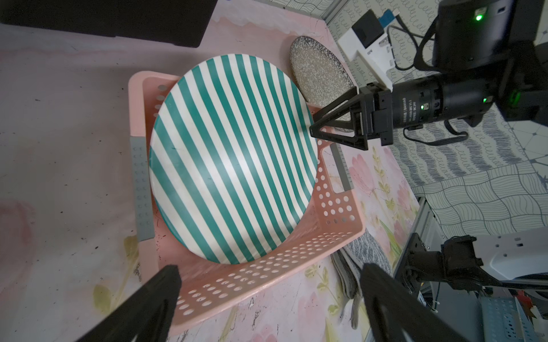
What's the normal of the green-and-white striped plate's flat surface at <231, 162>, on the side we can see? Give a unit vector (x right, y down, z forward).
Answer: x=0.65, y=0.09, z=-0.76
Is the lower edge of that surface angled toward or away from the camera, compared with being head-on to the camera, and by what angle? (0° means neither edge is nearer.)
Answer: 4 degrees away
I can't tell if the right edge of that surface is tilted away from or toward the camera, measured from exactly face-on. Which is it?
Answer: away
